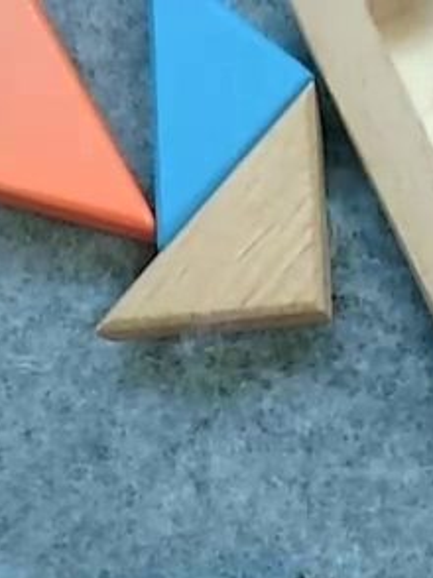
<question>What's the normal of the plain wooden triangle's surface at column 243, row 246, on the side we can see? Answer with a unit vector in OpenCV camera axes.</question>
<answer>(-0.28, -0.30, -0.91)</answer>
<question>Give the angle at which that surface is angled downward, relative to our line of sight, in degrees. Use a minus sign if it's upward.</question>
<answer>-21</answer>
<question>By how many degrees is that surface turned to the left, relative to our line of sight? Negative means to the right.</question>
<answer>15</answer>
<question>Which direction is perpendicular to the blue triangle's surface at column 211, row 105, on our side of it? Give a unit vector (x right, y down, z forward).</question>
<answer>(-0.25, -0.26, -0.93)</answer>
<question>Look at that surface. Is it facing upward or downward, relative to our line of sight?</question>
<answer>up</answer>
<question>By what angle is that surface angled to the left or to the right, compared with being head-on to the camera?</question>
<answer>left by 16 degrees</answer>
